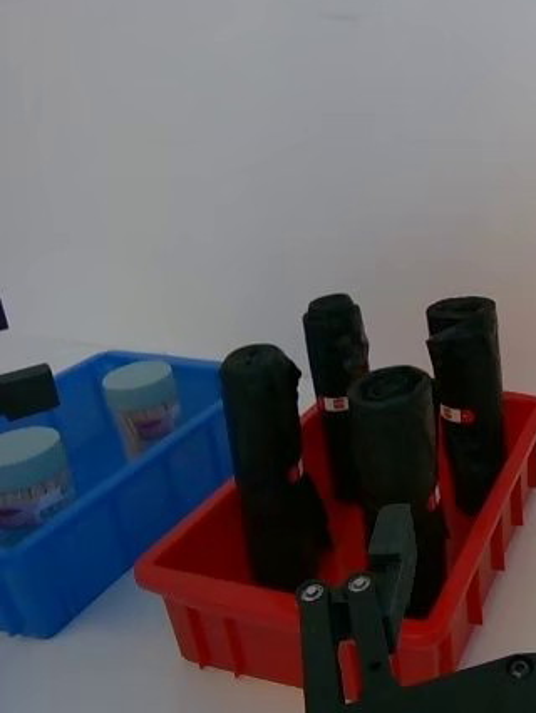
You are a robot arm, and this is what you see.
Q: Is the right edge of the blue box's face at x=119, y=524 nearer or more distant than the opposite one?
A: more distant
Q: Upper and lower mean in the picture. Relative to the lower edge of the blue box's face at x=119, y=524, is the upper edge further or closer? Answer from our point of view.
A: closer
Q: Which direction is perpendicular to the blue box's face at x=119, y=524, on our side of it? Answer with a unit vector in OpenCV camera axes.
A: x=0.81, y=0.18, z=-0.56
